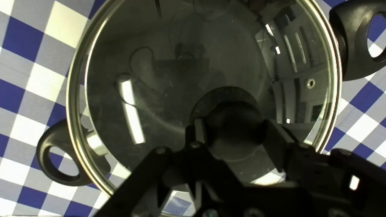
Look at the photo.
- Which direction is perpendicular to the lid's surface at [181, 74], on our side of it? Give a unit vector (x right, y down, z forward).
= [0.18, 0.26, -0.95]
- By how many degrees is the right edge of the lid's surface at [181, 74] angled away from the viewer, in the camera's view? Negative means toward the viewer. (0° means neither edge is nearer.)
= 8
